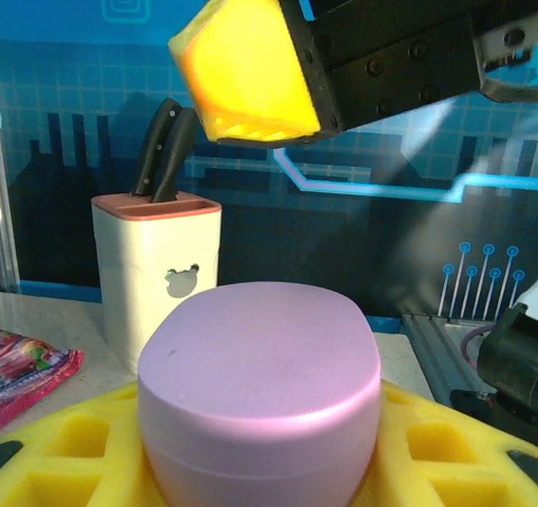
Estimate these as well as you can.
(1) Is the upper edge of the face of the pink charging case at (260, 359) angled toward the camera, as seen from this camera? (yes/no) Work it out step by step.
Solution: Normal (right, down, forward): x=0.00, y=-0.95, z=-0.32
Result: no
